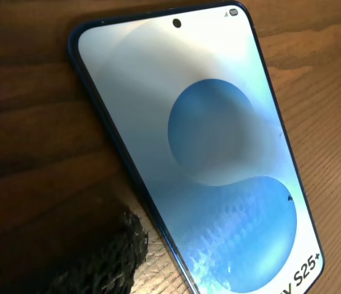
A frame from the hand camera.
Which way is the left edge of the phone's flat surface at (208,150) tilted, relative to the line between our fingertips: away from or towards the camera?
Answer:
Towards
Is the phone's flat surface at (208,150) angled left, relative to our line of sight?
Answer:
Nope
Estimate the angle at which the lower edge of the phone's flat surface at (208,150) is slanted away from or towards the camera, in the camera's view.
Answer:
1° towards
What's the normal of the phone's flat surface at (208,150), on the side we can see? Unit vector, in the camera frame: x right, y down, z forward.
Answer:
(0.35, -0.02, -0.94)
